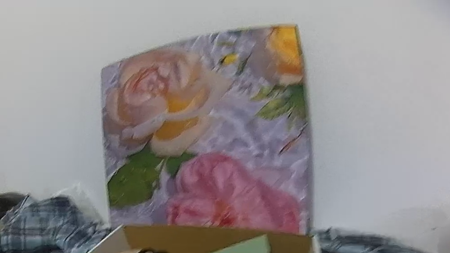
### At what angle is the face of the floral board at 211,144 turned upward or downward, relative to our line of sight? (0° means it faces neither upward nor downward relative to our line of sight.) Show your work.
Normal (right, down, forward): x=-0.33, y=-0.16, z=-0.93
Result: 6 degrees up

